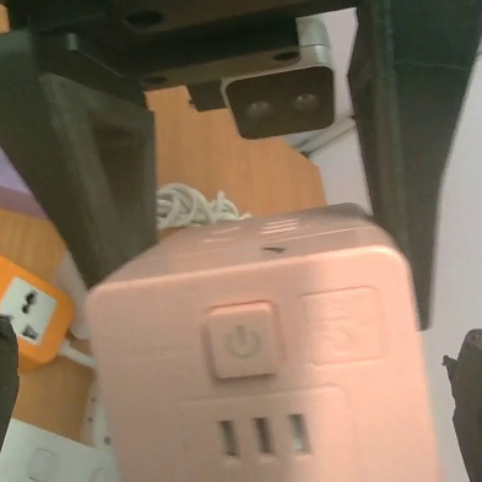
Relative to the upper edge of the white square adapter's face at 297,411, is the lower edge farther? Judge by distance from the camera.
yes
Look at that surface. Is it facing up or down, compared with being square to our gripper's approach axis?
up
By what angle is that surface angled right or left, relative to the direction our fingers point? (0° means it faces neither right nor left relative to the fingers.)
left by 9°
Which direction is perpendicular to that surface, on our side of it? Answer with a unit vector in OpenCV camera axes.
x=-0.14, y=0.15, z=-0.98
